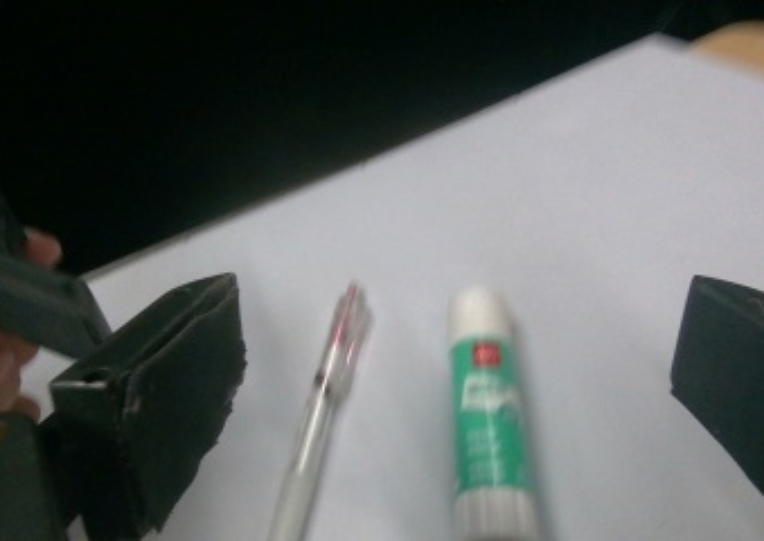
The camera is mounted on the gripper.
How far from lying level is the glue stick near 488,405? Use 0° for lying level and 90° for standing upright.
1 degree
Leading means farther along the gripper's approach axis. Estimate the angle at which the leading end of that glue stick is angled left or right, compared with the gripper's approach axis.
1 degree right
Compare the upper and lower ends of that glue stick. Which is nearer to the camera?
lower
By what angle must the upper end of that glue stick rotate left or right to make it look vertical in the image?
turn it 6 degrees right
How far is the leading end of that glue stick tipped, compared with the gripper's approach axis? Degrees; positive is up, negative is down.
29
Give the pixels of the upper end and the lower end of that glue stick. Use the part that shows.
476,287 and 502,540
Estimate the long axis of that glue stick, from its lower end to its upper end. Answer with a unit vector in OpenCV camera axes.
x=0.05, y=-0.73, z=0.68
